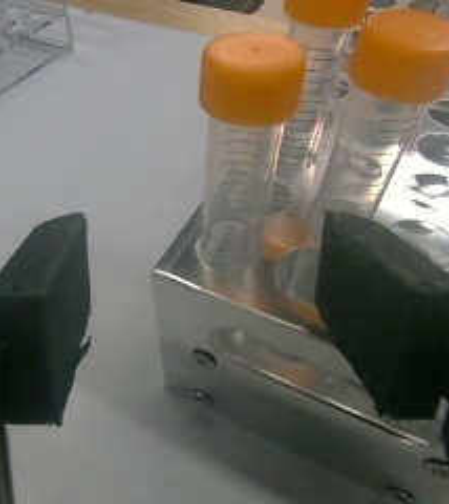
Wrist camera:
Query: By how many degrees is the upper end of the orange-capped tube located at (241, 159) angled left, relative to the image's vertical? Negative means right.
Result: -7
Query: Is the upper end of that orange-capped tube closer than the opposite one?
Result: Yes.
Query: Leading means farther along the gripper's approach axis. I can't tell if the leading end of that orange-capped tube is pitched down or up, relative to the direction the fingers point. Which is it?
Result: Down.
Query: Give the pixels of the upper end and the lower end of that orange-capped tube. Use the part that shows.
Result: (257, 33) and (226, 273)
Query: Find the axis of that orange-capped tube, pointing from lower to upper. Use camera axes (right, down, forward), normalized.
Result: (0.08, -0.66, -0.75)
